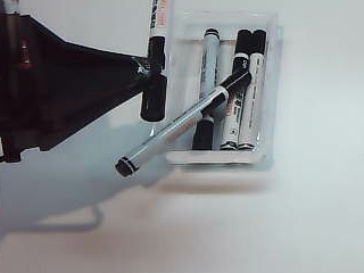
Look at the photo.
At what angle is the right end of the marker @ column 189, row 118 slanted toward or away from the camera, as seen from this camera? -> Away by 21 degrees
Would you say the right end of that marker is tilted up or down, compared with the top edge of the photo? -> Up
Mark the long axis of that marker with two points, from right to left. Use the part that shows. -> column 252, row 67 and column 119, row 173
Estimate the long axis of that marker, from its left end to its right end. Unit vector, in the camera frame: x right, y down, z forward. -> x=0.72, y=-0.62, z=0.31
